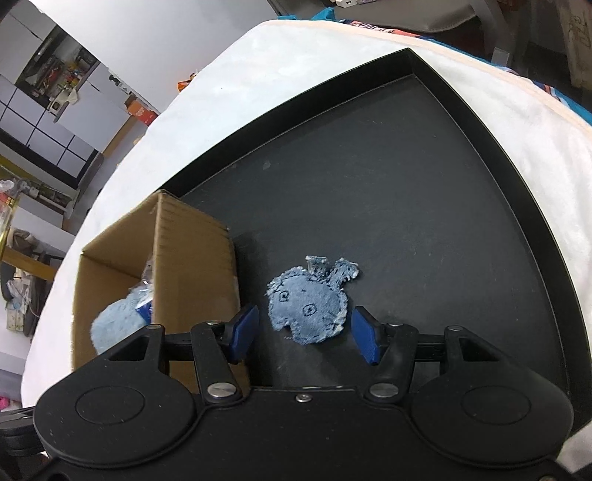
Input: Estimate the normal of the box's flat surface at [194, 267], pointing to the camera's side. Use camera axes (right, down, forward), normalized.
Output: (0.84, -0.38, -0.40)
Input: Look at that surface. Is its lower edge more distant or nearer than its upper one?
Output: Nearer.
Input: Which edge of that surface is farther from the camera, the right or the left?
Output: Right.
